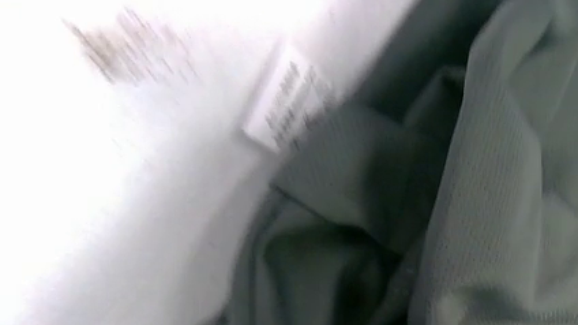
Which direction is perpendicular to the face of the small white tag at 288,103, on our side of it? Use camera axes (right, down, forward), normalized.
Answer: [0.23, 0.12, -0.97]
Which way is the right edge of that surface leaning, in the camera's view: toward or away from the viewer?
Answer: away
